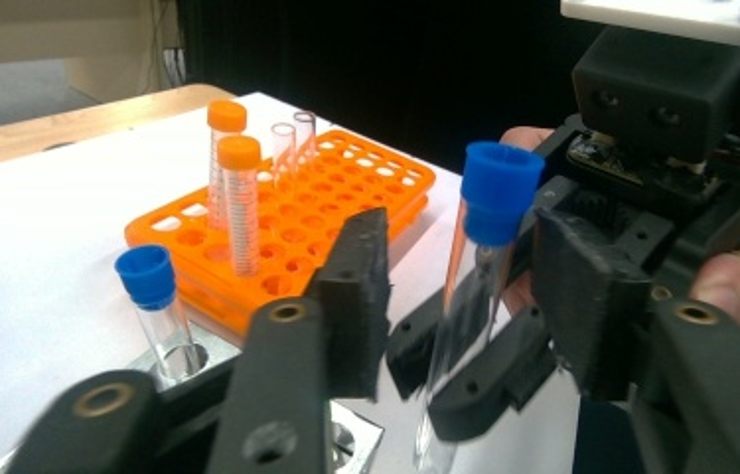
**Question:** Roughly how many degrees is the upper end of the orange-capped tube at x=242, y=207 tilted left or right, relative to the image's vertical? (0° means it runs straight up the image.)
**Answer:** 3° left

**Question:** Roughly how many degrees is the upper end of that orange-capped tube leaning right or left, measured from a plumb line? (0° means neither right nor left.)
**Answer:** 2° left

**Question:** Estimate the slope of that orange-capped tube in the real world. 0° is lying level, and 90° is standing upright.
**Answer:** 88°

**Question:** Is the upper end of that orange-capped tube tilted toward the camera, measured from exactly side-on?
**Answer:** Yes

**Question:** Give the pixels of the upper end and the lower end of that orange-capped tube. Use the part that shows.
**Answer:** x=238, y=136 and x=246, y=275

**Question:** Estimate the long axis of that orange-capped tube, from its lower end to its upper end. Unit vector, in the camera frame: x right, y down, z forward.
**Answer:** [0.13, -0.79, -0.60]

